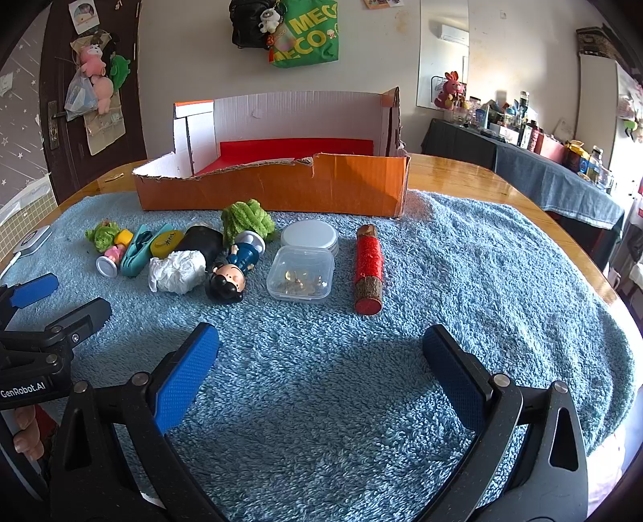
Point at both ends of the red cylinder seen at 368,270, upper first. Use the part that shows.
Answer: 368,224 and 368,315
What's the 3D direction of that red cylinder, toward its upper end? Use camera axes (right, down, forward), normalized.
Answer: (0.14, -0.64, 0.76)
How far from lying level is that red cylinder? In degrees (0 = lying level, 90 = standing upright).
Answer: 2°
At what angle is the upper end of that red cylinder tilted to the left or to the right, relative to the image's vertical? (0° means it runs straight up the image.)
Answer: 0°
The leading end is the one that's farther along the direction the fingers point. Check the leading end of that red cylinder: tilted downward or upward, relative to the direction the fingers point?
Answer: up
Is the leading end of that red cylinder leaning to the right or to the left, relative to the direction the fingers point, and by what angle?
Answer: right by 9°
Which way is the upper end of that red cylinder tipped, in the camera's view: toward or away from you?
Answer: away
